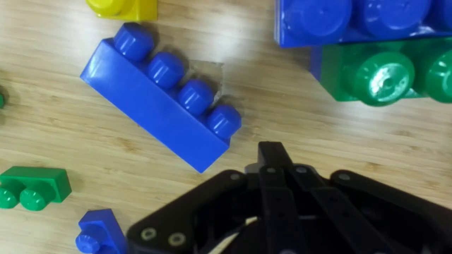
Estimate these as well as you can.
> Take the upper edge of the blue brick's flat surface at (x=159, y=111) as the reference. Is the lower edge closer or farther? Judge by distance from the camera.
Farther.
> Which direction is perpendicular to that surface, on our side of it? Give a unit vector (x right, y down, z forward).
[-0.09, 0.36, -0.93]
